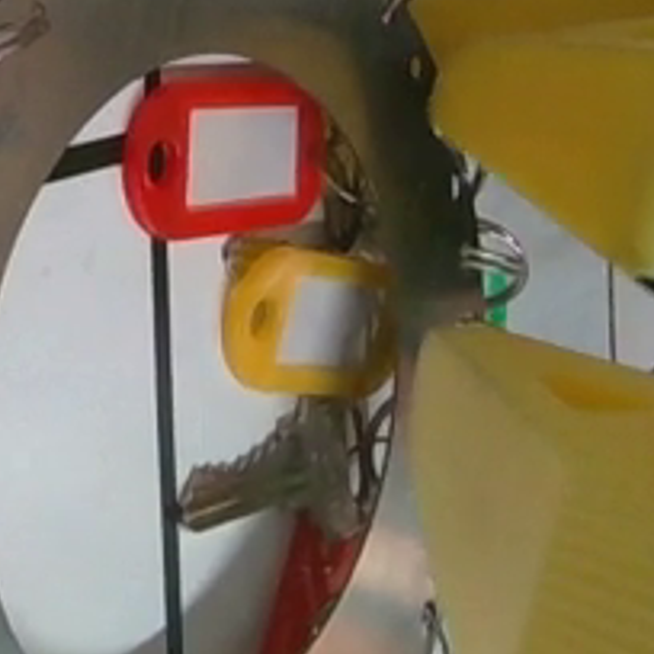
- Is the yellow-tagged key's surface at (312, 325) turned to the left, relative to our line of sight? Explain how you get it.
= Normal (right, down, forward): (0.74, 0.31, -0.60)
Result: No.
